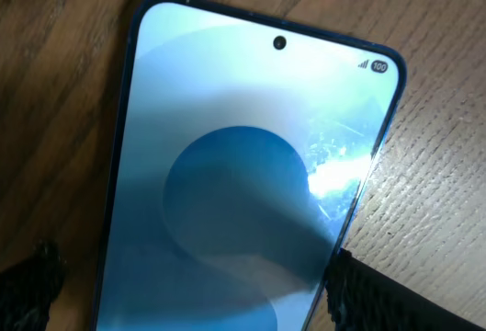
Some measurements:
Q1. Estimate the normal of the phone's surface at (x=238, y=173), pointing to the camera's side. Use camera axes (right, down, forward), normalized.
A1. [0.22, 0.24, -0.94]

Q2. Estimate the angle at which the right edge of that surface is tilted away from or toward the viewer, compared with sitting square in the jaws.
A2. 4 deg away from the viewer

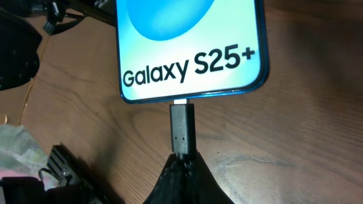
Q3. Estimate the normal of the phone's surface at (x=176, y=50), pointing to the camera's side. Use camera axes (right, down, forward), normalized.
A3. [-0.50, 0.11, -0.86]

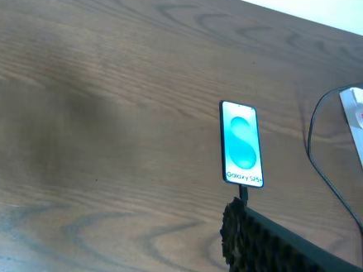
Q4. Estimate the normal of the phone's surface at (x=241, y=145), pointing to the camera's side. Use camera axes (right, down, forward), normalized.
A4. [0.47, -0.32, -0.82]

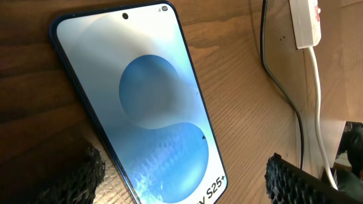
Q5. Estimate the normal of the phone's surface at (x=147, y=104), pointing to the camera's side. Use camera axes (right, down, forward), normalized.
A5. [0.62, -0.02, -0.78]

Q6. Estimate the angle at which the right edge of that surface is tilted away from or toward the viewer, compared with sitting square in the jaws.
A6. 39 deg away from the viewer

